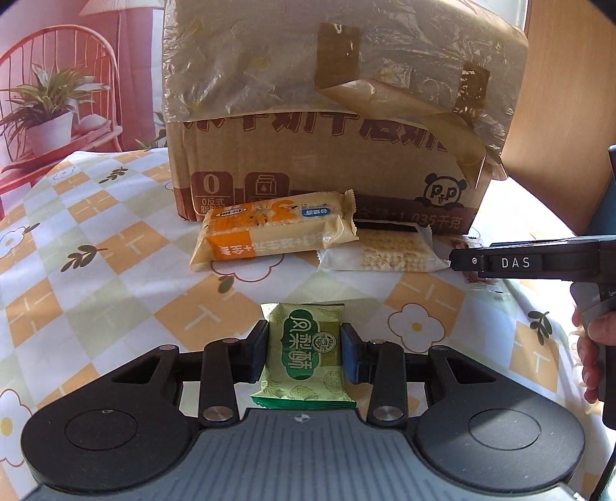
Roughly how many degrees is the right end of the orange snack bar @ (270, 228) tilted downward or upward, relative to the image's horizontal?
Up by 10°
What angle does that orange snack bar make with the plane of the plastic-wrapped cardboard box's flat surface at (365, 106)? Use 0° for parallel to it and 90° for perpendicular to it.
1°
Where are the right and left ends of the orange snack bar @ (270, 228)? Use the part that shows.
(357, 214) and (184, 244)
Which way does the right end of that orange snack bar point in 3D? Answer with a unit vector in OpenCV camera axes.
(0.99, -0.16, -0.02)
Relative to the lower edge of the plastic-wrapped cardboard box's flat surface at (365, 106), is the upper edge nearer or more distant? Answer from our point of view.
Nearer
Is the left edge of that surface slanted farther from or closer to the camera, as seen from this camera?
Closer
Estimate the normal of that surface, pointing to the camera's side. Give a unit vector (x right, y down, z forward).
(0.07, 0.66, -0.75)
